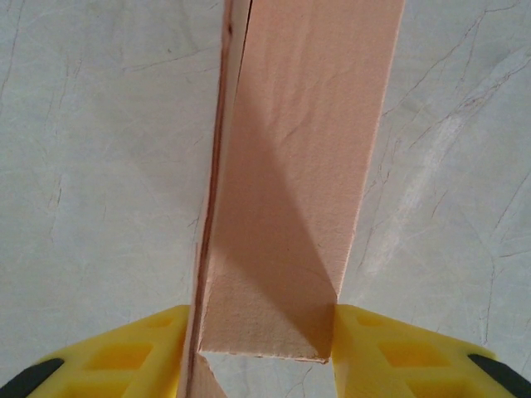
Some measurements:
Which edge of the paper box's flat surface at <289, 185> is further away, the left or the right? right
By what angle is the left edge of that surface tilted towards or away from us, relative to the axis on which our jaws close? 8 degrees towards
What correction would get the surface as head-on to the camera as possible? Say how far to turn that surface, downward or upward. turn it 6 degrees up
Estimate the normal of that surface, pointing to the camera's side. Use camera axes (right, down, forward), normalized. [0.15, 0.15, -0.98]
